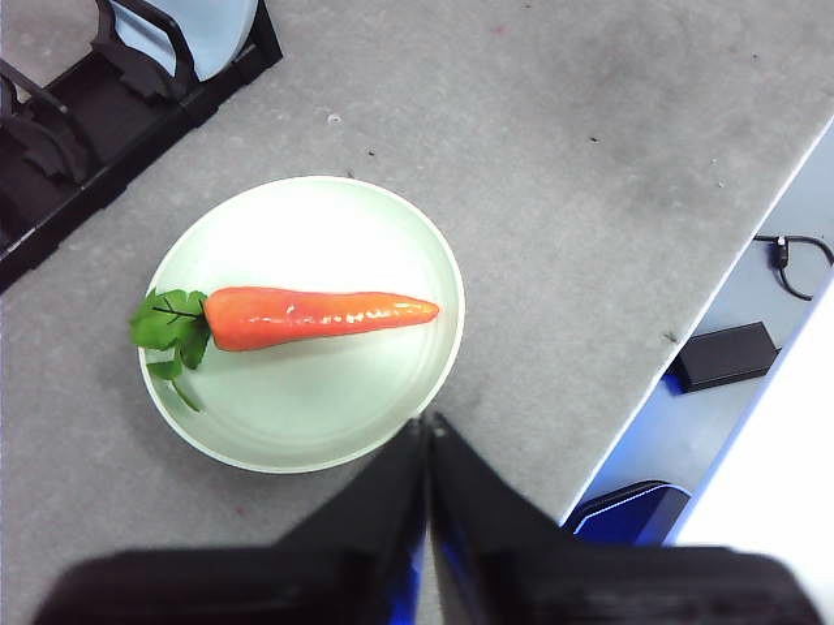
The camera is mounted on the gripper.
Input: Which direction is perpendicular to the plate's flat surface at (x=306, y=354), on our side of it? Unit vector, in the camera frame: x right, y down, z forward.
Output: x=-0.08, y=-0.39, z=-0.92
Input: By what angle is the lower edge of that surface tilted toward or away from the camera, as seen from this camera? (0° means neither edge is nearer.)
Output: toward the camera by 19 deg
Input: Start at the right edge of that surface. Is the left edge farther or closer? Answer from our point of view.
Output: farther
